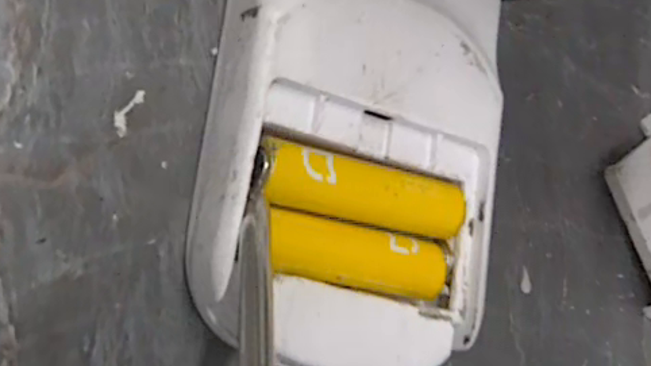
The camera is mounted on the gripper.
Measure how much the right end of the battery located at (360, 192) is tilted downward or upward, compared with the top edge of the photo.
14° down.
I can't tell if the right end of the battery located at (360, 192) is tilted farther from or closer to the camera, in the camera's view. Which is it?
Farther.
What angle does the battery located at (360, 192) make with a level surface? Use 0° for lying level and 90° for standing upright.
15°.
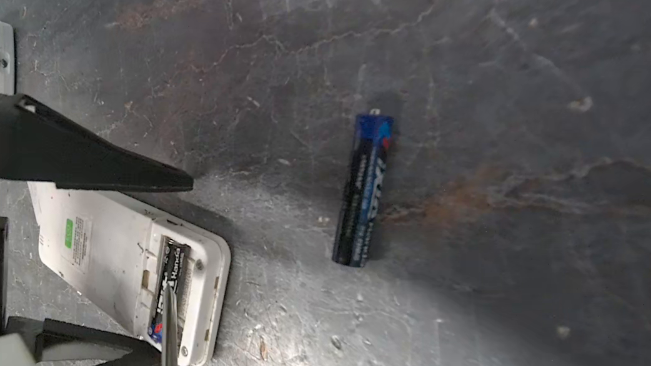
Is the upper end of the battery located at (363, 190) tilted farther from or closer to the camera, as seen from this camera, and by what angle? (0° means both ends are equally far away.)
3° closer.
